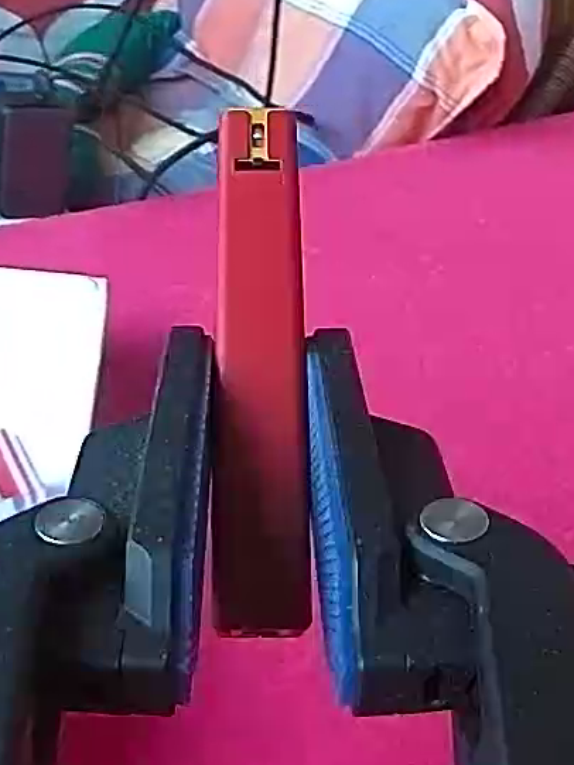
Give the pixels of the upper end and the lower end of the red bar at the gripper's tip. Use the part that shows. (263, 106) and (257, 638)
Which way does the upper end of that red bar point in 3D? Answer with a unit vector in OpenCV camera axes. x=-0.01, y=-0.89, z=0.46
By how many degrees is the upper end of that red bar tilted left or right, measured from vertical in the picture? 1° right
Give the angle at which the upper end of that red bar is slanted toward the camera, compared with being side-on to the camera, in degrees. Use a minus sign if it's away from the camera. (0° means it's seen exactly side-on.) -31
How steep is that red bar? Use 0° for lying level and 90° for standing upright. 19°
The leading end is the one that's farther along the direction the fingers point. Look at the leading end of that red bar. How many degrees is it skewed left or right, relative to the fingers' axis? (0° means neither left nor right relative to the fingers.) 1° right
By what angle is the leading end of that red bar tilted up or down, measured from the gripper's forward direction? 32° up
